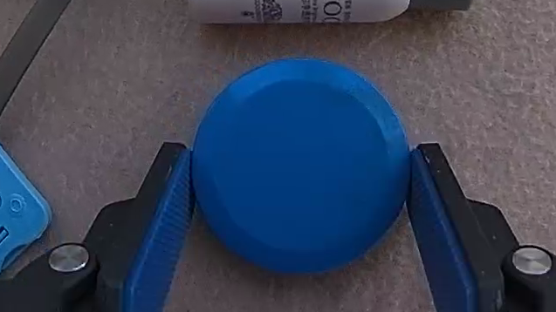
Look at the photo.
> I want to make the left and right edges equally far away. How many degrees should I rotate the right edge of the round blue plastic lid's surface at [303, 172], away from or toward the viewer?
0 degrees
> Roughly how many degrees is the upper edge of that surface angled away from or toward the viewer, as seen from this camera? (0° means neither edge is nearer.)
4 degrees toward
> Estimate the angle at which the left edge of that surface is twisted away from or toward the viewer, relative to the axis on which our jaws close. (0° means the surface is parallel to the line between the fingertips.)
0 degrees
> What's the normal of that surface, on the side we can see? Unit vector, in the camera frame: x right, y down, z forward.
[-0.04, 0.05, -1.00]
